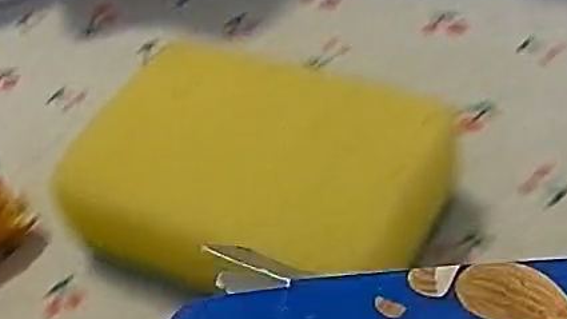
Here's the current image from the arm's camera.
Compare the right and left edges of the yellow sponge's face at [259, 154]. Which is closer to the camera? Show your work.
Normal (right, down, forward): [-0.16, -0.67, -0.73]
Result: The right edge.

